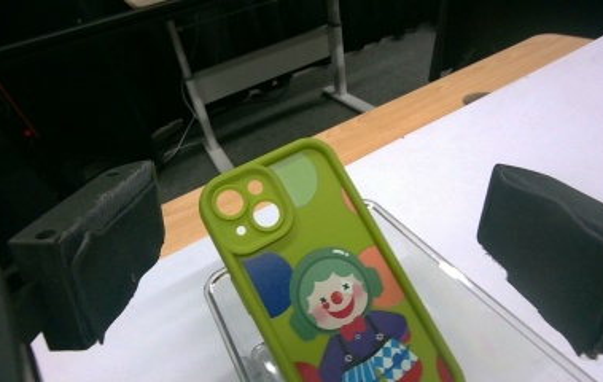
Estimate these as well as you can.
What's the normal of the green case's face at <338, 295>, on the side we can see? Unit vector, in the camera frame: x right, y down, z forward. (0.17, -0.25, -0.95)
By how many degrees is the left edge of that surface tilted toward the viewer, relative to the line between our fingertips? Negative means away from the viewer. 9
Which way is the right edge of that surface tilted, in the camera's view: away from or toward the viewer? Away
